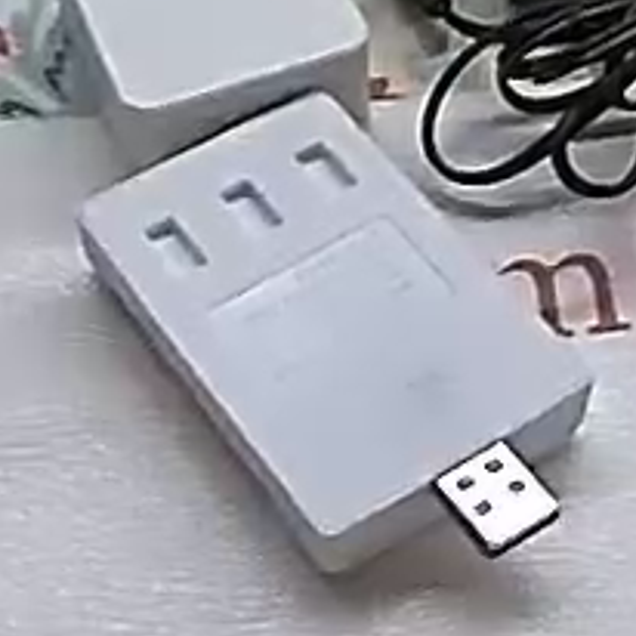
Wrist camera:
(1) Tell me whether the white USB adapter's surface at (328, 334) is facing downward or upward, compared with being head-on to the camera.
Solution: Up.
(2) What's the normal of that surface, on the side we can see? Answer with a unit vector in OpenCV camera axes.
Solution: x=-0.05, y=-0.56, z=-0.82
